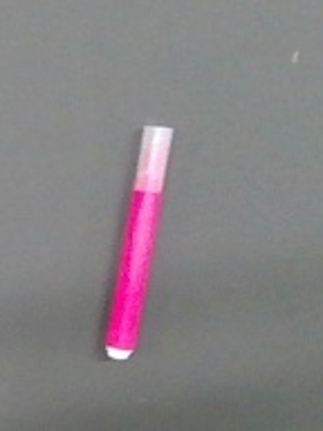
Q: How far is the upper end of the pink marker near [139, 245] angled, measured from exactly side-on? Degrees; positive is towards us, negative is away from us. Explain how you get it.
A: Ends: upper [159, 126]; lower [118, 359]
Axis, lower to upper (right, down, forward): (0.15, -0.99, -0.03)
Result: 3
